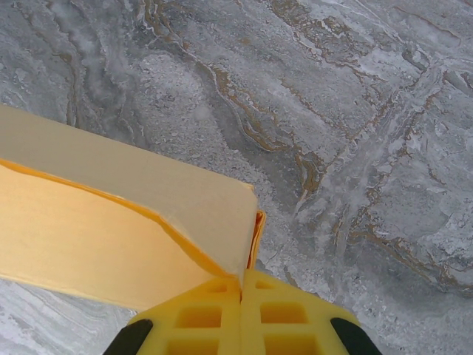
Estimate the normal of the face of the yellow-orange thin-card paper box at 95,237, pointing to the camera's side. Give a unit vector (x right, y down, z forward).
[0.00, 0.00, -1.00]

